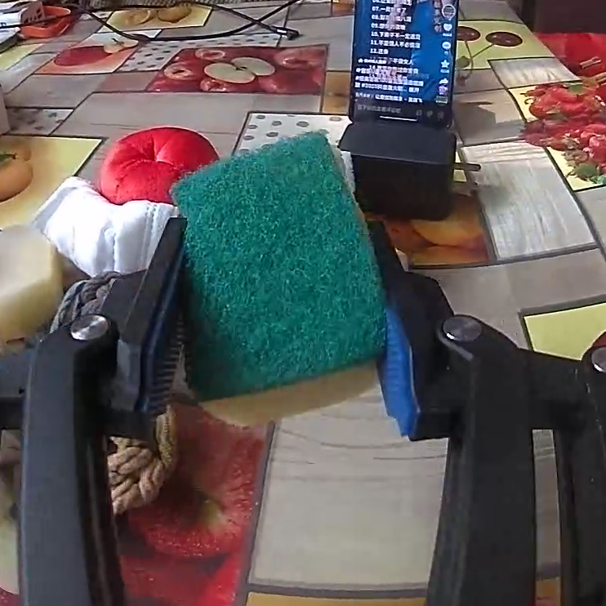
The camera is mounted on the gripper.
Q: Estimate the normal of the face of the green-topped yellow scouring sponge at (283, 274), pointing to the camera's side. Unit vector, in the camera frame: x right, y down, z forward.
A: [-0.14, -0.28, -0.95]
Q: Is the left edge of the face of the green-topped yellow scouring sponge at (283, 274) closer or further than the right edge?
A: Further
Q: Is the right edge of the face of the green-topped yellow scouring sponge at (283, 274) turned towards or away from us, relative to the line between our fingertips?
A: Towards us
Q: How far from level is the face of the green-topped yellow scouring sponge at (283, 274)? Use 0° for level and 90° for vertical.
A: 26 degrees
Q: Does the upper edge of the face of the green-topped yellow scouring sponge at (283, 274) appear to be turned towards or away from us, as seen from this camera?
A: Away from us
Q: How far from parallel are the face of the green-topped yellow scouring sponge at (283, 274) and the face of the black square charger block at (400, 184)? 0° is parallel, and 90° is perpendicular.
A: 59 degrees
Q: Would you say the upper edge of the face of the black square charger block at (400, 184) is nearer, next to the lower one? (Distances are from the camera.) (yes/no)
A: Yes
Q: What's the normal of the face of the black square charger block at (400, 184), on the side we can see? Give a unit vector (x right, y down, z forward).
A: [-0.27, 0.66, -0.70]
